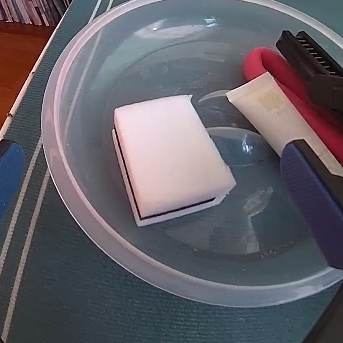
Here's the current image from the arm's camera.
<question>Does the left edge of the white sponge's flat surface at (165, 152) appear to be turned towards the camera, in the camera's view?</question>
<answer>yes</answer>
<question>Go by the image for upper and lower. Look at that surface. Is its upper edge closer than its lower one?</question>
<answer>no</answer>
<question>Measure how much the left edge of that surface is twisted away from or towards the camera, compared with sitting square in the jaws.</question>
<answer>8° towards the camera</answer>
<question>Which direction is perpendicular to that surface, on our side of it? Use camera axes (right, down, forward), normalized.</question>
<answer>x=0.20, y=-0.41, z=-0.89</answer>
